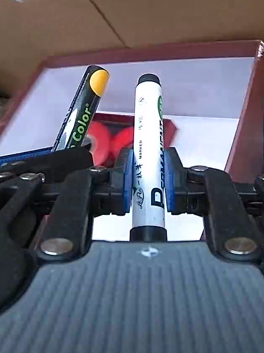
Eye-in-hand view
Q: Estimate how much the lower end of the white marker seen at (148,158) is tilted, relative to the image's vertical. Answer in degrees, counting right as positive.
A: 0
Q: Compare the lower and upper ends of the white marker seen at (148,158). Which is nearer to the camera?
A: lower
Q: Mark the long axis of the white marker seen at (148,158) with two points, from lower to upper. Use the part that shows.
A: (148,241) and (148,74)
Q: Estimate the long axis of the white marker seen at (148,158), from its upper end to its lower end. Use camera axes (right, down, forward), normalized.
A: x=-0.04, y=0.83, z=-0.55
